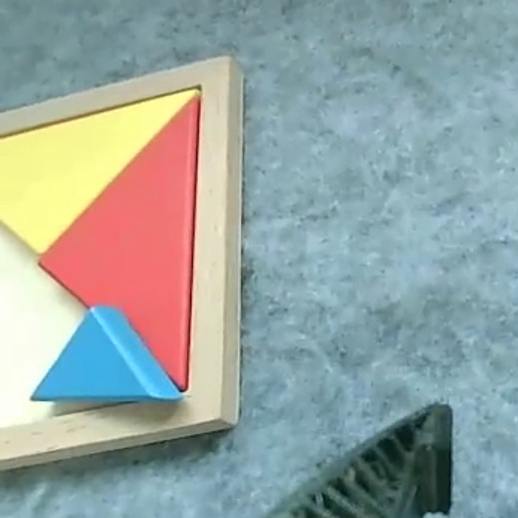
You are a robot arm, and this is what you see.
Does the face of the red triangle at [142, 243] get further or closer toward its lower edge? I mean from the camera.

closer

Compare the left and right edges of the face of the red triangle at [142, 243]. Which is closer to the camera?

right

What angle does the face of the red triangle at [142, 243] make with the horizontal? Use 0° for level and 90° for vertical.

1 degree

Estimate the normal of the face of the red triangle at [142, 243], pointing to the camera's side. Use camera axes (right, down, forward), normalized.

[-0.46, -0.43, -0.78]

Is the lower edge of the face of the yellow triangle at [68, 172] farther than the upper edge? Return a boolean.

false

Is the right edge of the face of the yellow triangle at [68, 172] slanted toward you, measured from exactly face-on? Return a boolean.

true

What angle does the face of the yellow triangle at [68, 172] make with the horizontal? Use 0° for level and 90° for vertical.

1 degree

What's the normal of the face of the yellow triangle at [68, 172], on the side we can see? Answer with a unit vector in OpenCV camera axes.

[-0.48, -0.44, -0.76]

